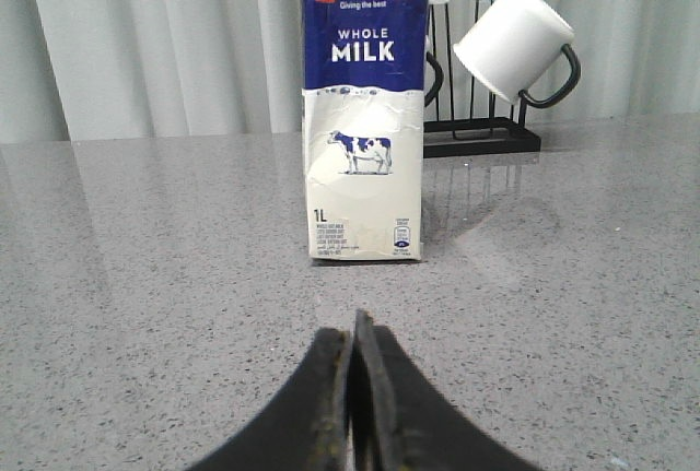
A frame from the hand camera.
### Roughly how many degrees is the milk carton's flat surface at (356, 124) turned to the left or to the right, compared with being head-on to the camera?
Left by 5 degrees

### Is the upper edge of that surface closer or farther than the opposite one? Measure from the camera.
Closer

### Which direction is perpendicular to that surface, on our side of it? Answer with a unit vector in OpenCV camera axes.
[-0.10, 0.35, -0.93]

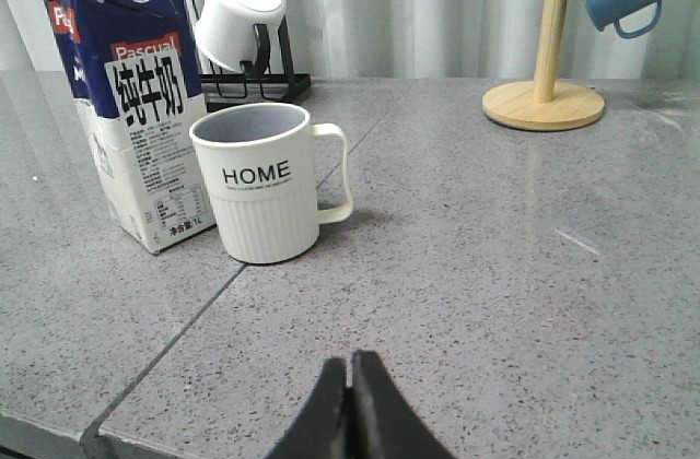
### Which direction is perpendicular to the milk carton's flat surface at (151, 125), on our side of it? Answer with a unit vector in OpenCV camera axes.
[0.67, 0.35, -0.66]

